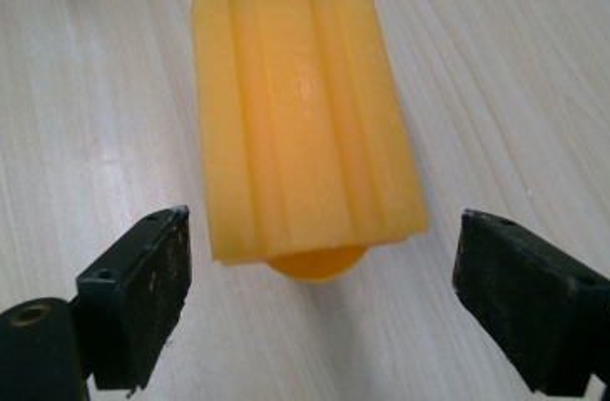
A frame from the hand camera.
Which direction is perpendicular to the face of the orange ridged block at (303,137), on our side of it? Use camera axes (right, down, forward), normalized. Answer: [0.04, -0.24, -0.97]
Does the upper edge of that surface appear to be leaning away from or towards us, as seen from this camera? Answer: Away.
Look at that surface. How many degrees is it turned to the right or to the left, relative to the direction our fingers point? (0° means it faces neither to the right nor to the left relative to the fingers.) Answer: 1° left.
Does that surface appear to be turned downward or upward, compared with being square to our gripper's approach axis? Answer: Up.
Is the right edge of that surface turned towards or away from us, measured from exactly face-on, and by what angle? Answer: 2° away.
